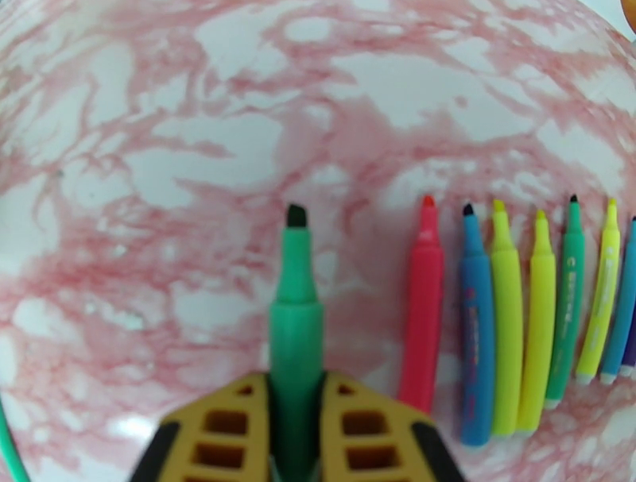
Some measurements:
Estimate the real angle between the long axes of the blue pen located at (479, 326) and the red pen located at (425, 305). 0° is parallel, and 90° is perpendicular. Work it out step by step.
Ends: upper (467, 204); lower (473, 446)
Axis, lower to upper (right, down, forward): (-0.05, -0.98, 0.20)
Other ends: upper (426, 195); lower (413, 412)
Other axis, lower to upper: (0.06, -0.98, 0.17)
Result: 6°.
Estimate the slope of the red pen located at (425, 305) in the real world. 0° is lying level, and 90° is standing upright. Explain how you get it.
Ends: upper (426, 195); lower (413, 412)
Axis, lower to upper (right, down, forward): (0.06, -0.98, 0.17)
Up: (0.02, -0.19, -0.98)
Result: 1°.
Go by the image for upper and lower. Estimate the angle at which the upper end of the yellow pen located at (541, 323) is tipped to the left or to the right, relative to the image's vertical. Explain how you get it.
Ends: upper (539, 210); lower (523, 433)
Result: Right by 4°.
